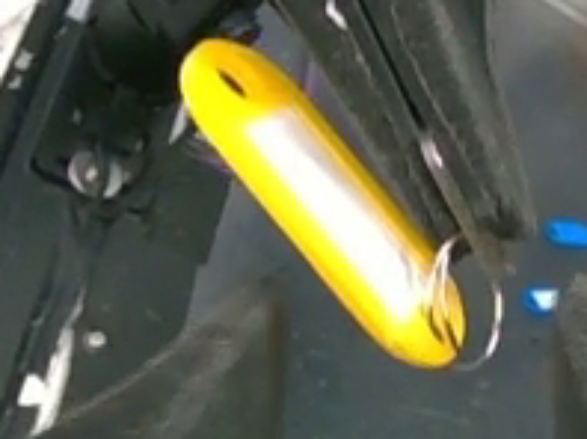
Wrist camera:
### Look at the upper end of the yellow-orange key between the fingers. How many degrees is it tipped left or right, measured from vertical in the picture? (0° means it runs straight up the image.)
39° left

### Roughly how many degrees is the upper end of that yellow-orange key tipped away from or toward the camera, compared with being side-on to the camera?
7° away

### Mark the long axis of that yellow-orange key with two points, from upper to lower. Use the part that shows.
<196, 46> and <455, 360>

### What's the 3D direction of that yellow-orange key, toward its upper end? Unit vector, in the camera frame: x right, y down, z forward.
x=-0.63, y=-0.77, z=0.13

